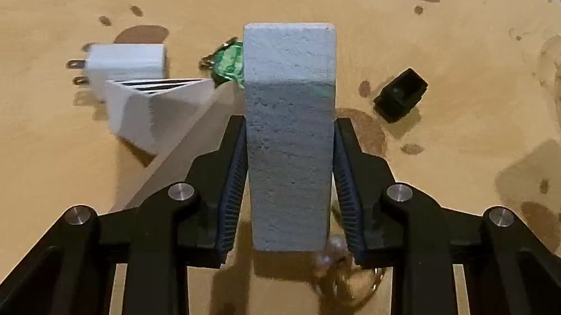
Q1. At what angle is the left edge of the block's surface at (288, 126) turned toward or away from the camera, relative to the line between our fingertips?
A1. 4° away

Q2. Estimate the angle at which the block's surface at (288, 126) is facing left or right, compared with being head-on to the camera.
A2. 3° left

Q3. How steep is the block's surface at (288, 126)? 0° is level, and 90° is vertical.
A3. 42°

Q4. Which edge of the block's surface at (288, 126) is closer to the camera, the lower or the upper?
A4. upper

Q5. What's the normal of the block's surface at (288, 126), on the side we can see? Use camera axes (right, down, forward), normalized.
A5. (-0.07, 0.27, -0.96)

